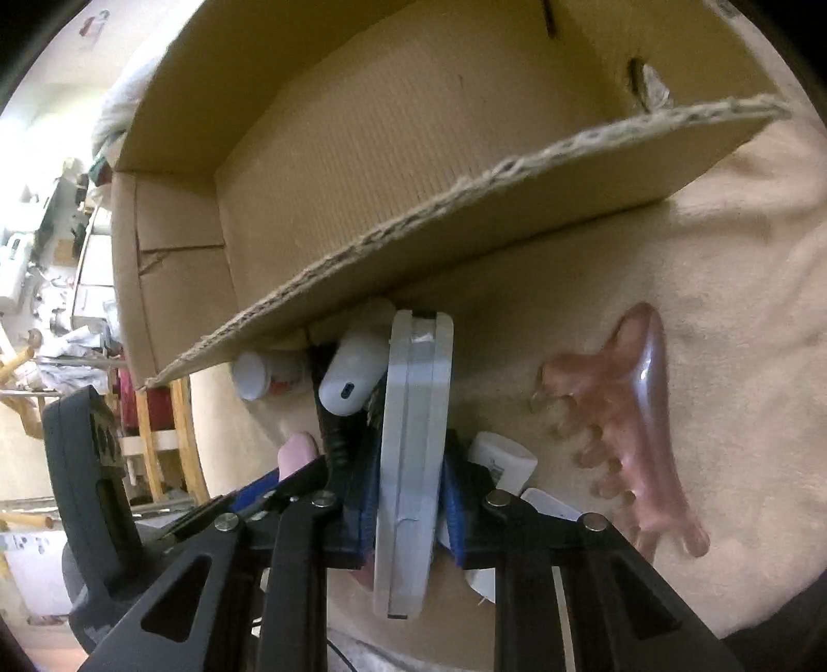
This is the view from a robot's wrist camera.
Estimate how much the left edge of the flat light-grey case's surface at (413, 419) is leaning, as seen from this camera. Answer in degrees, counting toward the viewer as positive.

0

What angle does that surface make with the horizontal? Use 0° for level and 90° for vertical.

33°.

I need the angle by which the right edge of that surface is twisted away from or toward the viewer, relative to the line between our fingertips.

0°.

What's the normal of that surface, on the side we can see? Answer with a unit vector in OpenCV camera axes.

x=0.00, y=-0.15, z=-0.99

